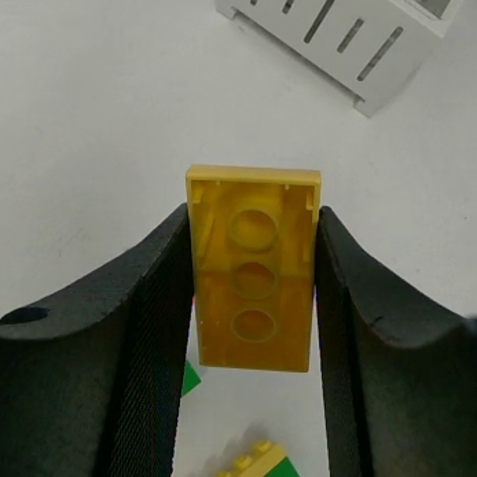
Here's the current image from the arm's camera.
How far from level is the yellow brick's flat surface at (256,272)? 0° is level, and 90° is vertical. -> 52°
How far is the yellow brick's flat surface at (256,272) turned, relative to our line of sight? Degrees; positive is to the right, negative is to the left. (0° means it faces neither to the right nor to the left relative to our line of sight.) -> -4
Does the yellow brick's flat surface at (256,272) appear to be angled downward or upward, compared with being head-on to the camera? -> down
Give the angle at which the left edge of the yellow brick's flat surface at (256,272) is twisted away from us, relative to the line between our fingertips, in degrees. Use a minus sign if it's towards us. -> 1
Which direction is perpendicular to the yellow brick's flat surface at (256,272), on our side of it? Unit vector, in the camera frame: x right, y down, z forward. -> (-0.10, 0.49, -0.87)
